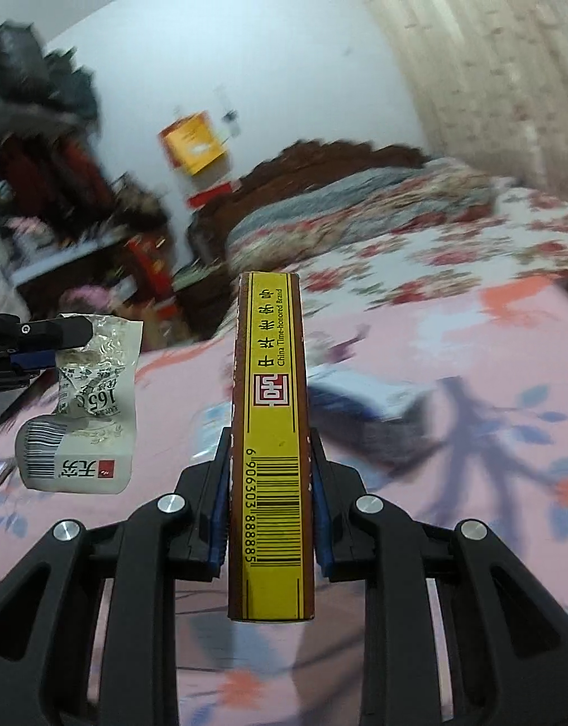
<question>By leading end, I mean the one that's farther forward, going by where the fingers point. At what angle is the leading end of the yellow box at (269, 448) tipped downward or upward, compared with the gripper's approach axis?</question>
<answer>up by 41 deg</answer>
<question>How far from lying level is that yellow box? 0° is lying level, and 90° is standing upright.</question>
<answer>28 deg</answer>
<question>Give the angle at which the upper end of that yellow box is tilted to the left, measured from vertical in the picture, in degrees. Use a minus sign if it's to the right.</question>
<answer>1</answer>
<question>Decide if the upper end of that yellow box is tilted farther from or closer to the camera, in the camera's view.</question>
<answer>farther</answer>
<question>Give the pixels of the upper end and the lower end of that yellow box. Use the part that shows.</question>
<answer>(266, 272) and (272, 623)</answer>
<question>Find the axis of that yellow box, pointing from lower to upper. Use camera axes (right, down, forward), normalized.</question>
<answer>x=-0.04, y=-0.83, z=0.56</answer>
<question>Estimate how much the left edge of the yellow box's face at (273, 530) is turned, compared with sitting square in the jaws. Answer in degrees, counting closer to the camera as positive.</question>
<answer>-3</answer>
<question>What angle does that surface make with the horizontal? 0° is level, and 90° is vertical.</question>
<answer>29 deg</answer>
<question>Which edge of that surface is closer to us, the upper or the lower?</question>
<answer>lower</answer>
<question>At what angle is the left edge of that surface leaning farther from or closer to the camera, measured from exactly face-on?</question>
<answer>farther by 2 deg</answer>
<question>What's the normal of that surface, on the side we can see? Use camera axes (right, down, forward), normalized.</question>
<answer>x=-0.01, y=-0.62, z=-0.78</answer>
